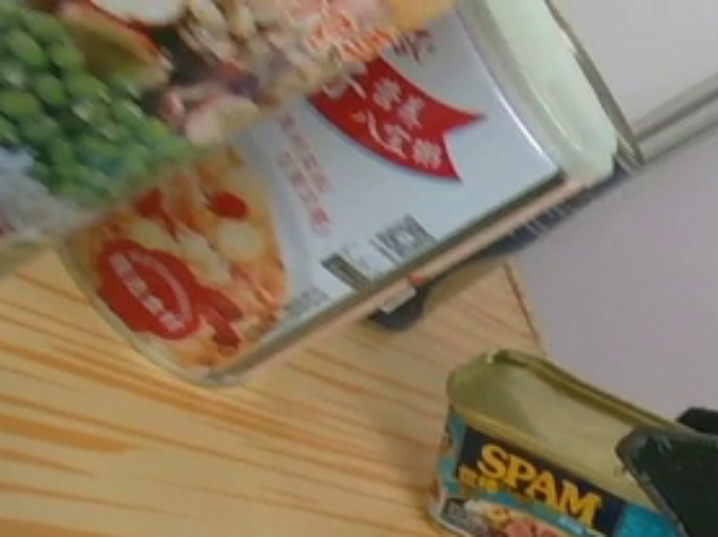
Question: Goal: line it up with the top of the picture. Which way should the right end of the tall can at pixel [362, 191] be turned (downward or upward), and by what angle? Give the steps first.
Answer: Ends: right [596, 62]; left [116, 328]
Result: Turn it 29 degrees downward

